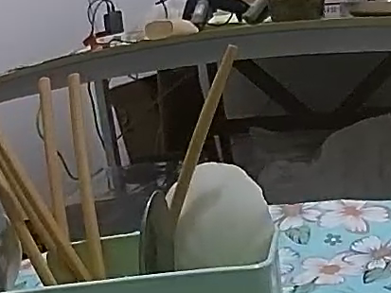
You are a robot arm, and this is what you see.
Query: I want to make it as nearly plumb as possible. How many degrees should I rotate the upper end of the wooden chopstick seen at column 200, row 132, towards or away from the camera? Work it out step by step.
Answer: Ends: upper column 234, row 44; lower column 170, row 222
Axis, lower to upper (right, down, forward): [0.31, -0.95, -0.09]
Up: [-0.17, -0.96, -0.21]
Result: turn it 7° towards the camera
